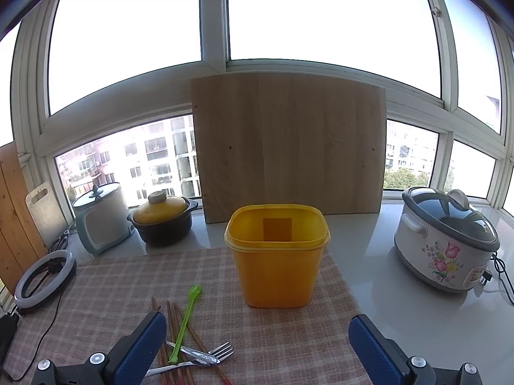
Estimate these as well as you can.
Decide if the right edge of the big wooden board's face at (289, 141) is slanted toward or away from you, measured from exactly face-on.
Away.
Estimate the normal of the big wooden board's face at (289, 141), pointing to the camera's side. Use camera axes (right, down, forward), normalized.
(0.08, 0.25, -0.97)
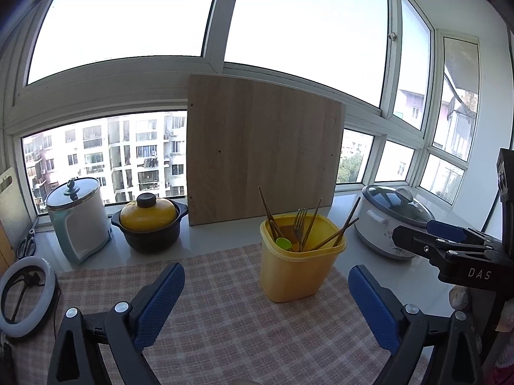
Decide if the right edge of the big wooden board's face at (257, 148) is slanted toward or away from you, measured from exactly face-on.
Away.
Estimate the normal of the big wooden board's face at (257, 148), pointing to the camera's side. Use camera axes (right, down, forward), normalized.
(0.44, 0.30, -0.85)
